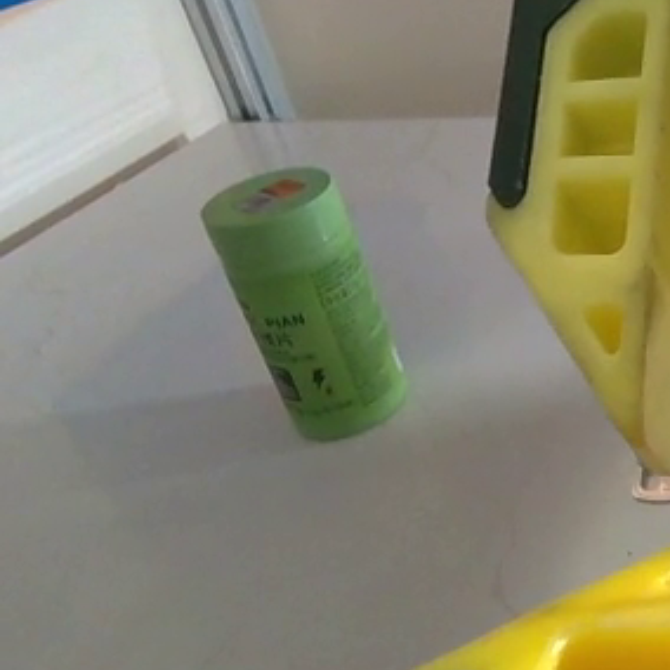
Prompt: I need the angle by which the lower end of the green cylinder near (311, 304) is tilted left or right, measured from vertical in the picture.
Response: 23° right

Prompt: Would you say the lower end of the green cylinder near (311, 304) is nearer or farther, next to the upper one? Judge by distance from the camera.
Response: farther

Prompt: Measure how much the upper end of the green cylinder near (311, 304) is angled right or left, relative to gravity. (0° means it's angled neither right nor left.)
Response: 0°

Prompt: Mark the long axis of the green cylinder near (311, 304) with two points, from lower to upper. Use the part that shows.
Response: (364, 429) and (258, 176)

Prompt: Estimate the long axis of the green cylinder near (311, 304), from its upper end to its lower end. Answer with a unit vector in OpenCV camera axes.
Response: x=0.32, y=0.81, z=0.48

